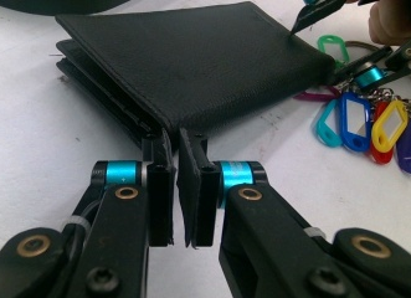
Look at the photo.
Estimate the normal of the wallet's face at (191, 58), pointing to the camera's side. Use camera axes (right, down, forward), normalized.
[0.35, -0.60, -0.72]
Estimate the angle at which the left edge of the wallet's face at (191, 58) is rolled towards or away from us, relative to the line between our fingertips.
towards by 11°
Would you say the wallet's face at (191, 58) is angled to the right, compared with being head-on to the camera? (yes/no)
yes
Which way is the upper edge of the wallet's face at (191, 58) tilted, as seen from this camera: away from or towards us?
away
